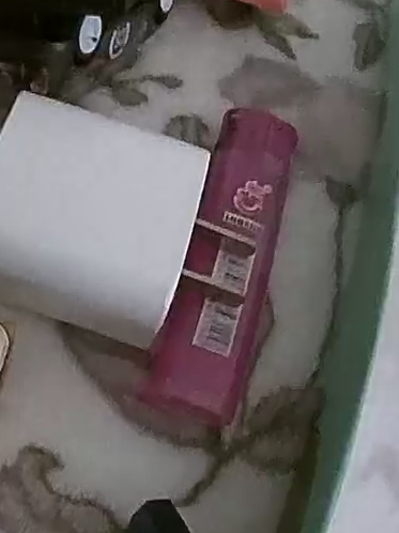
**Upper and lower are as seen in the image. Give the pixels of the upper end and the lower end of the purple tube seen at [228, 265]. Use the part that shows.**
[261, 110] and [186, 417]

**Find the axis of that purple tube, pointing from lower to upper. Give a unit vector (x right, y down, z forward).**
[0.24, -0.83, 0.50]

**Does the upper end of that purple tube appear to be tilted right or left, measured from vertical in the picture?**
Right

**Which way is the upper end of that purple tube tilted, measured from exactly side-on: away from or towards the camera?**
Away

